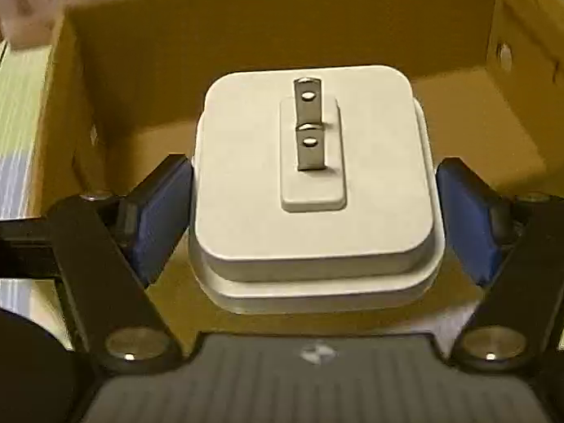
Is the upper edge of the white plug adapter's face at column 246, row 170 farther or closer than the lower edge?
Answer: Farther
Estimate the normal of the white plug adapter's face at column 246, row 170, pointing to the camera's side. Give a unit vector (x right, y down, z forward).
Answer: x=-0.06, y=-0.53, z=-0.84
